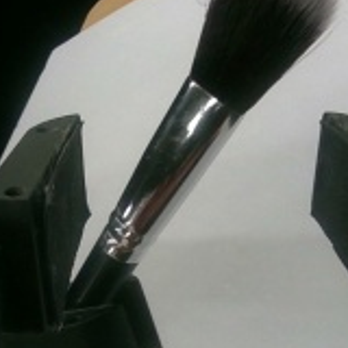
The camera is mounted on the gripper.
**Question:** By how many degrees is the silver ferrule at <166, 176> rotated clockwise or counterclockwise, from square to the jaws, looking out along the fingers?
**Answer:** clockwise by 30 deg

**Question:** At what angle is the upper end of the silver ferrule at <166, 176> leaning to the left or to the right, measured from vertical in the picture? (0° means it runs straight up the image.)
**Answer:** to the right by 32 deg

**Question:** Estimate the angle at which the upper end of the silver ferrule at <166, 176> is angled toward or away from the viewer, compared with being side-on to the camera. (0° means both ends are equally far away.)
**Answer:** toward the viewer by 19 deg

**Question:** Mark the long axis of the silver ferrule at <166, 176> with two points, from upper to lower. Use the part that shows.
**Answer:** <218, 95> and <114, 258>

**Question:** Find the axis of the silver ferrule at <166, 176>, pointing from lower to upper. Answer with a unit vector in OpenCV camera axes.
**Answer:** (0.51, -0.80, -0.30)

